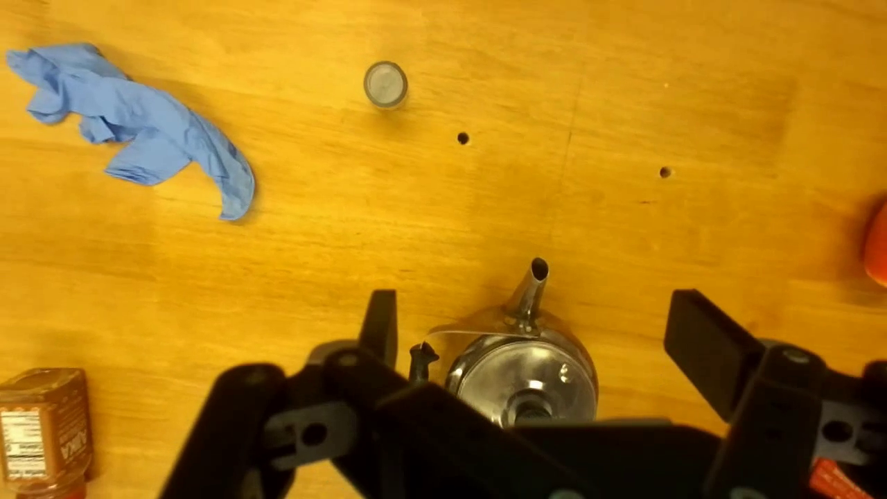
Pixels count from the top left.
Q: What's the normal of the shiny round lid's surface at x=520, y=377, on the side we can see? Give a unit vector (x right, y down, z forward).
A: x=0.06, y=0.13, z=-0.99
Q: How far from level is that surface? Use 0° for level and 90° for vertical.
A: 3°
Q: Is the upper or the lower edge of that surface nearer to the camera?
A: upper
